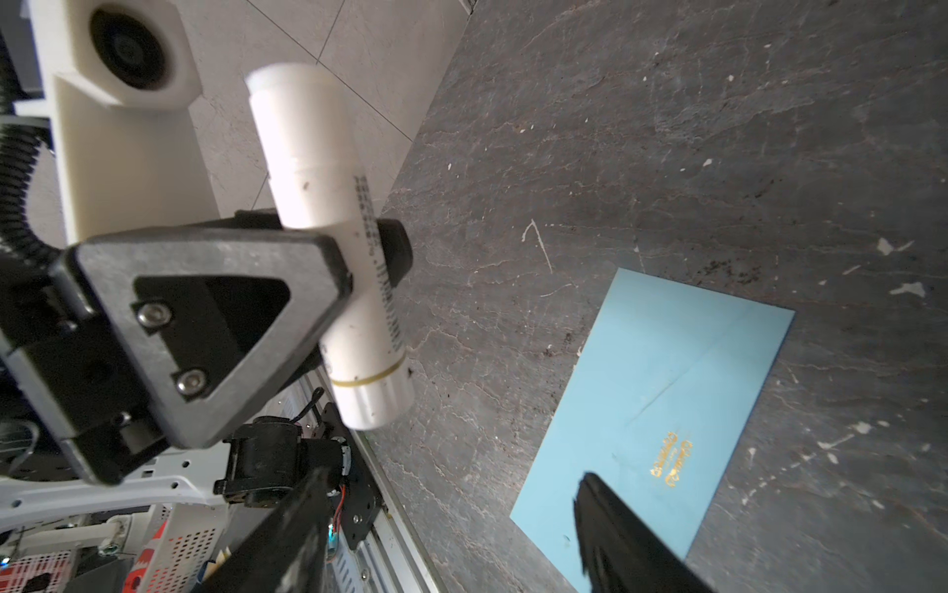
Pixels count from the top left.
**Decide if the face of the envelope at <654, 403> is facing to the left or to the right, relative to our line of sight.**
left

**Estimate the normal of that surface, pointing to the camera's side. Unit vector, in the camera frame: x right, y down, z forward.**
[-0.63, -0.30, -0.71]

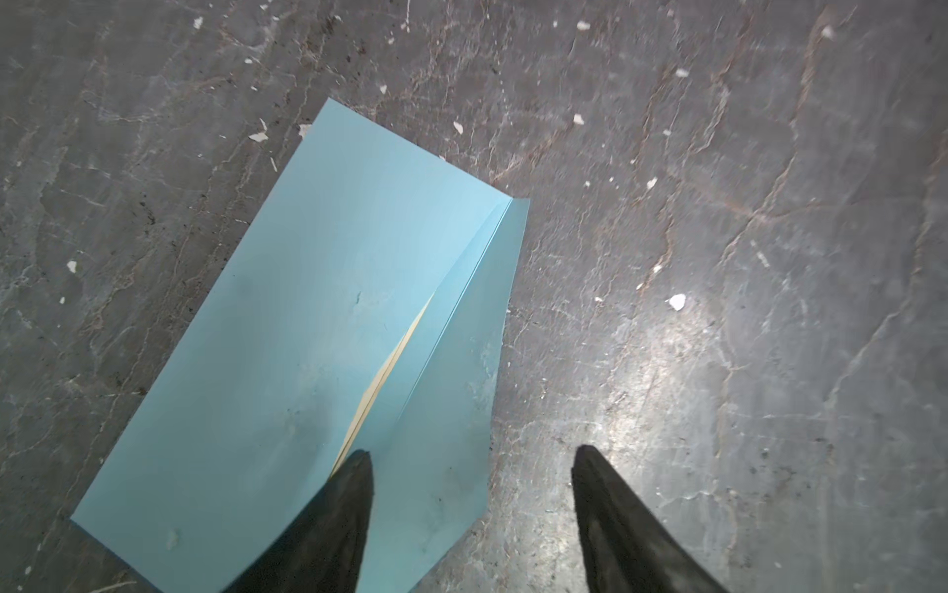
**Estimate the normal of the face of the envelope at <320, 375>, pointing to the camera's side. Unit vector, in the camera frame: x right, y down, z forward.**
[-0.04, -0.10, -0.99]

